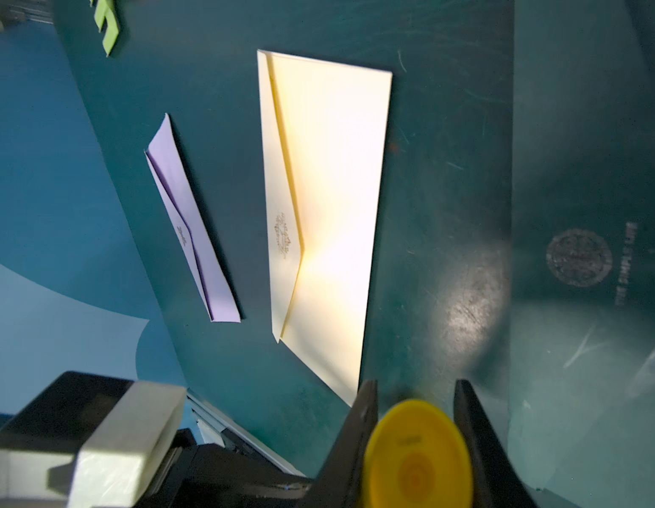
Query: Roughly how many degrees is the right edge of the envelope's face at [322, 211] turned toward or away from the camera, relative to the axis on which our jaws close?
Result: Toward by 34°
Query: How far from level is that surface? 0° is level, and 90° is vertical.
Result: 0°
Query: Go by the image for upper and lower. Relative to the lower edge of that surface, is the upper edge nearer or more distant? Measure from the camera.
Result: Nearer
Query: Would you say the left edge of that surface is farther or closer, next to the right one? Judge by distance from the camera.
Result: Farther
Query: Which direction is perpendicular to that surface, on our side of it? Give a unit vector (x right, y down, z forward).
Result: [-0.76, 0.29, -0.58]
